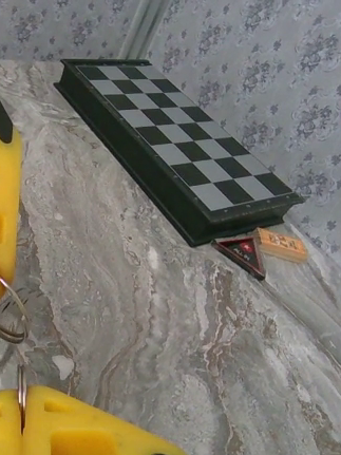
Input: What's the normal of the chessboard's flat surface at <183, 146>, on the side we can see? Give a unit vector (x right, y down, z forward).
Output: (0.45, -0.67, -0.59)
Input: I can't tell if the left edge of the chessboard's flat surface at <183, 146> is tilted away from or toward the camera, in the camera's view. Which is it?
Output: toward
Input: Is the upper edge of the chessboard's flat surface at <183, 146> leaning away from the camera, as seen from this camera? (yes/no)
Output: yes
